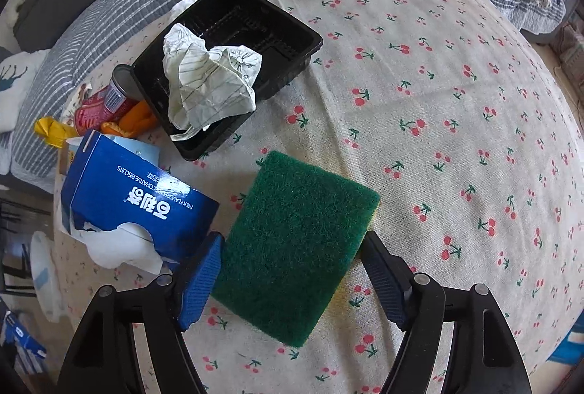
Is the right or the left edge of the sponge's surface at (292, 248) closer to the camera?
the right edge
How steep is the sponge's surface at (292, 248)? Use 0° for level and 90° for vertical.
5°
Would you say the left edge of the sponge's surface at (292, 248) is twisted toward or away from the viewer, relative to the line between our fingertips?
away from the viewer
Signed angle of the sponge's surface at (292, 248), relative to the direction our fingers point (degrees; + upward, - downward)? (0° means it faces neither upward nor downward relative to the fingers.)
28
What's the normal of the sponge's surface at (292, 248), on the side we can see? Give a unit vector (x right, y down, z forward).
x=-0.25, y=-0.14, z=-0.96
